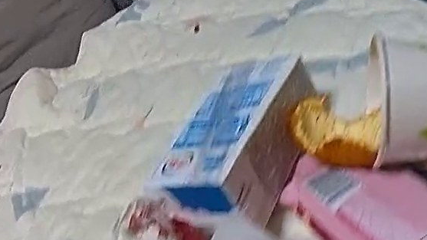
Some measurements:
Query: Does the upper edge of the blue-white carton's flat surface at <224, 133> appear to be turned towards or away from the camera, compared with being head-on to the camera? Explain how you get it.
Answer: Normal (right, down, forward): (-0.48, -0.75, -0.45)
Result: Away from the camera.
